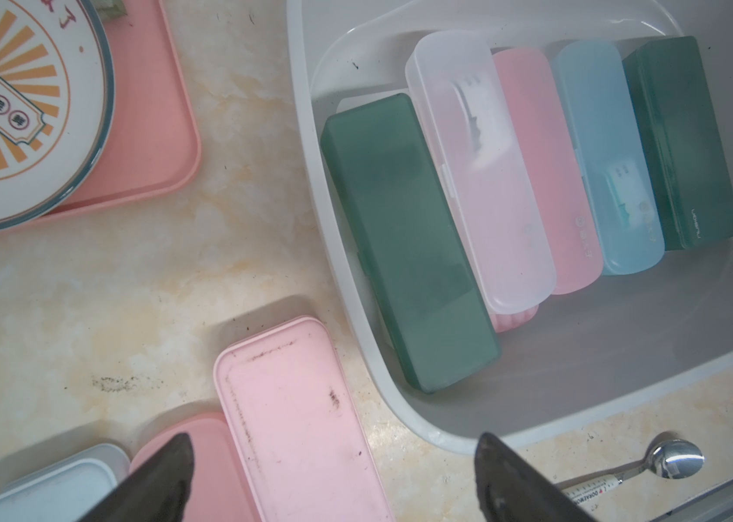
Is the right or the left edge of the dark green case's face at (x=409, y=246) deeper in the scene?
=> the right edge
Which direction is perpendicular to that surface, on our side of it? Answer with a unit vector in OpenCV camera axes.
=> x=0.27, y=-0.09, z=-0.96
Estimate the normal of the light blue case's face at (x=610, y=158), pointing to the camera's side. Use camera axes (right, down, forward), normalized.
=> x=0.27, y=-0.04, z=-0.96
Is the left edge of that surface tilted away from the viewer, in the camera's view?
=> no
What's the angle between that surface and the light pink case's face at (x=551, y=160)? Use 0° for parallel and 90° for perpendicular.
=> 2 deg
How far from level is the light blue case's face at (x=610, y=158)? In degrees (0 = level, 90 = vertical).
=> 3 deg
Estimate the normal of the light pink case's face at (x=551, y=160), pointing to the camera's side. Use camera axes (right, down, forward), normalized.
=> x=0.29, y=-0.07, z=-0.96
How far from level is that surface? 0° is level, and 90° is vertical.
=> 2 deg
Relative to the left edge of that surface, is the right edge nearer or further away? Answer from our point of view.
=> further away
